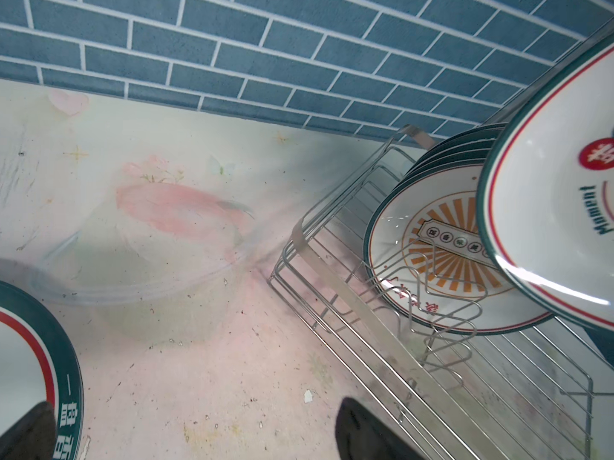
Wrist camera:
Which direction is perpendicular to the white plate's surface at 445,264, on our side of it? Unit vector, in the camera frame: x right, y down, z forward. x=-0.16, y=0.26, z=-0.95
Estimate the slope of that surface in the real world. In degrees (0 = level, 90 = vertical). 66°.
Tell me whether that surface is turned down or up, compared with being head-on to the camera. Down.
